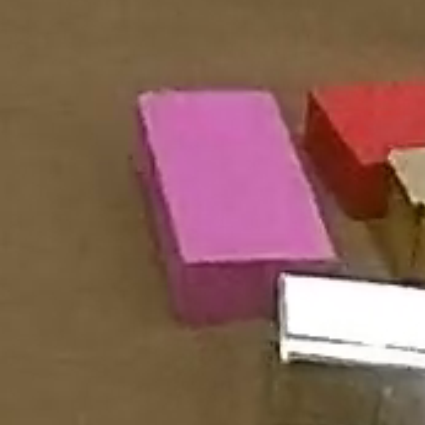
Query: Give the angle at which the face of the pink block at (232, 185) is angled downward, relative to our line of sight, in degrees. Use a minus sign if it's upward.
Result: -52
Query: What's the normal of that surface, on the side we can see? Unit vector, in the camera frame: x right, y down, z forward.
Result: [0.06, -0.78, -0.62]
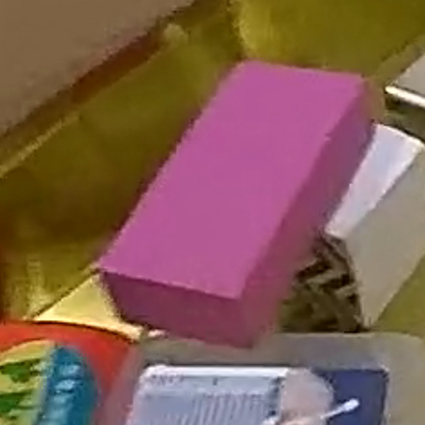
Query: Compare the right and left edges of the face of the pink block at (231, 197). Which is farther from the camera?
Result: left
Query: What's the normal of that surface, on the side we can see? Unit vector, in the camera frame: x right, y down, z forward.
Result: [-0.30, -0.66, -0.69]
